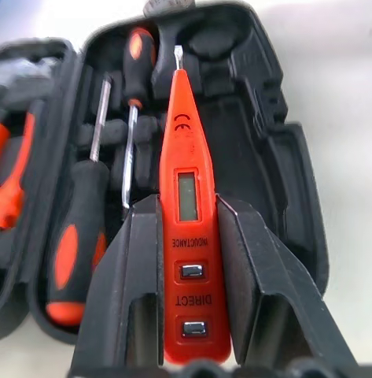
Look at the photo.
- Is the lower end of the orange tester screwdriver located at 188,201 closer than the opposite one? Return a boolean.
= true
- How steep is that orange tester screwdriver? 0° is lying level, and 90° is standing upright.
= 5°
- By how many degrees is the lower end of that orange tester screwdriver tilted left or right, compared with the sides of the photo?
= right by 4°
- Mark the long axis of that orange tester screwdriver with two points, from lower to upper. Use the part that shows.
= 198,363 and 177,46
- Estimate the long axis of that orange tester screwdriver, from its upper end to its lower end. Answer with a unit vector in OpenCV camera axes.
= x=0.06, y=0.89, z=-0.46
